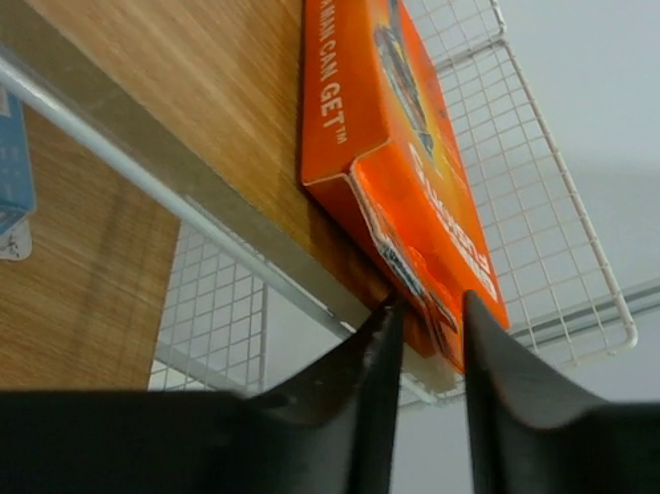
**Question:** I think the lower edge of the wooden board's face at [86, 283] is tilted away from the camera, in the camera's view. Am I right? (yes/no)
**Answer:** No.

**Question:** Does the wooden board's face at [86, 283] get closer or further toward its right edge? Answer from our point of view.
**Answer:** Further.

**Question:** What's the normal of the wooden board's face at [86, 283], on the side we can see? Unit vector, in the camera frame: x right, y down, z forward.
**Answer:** (0.84, -0.37, -0.41)

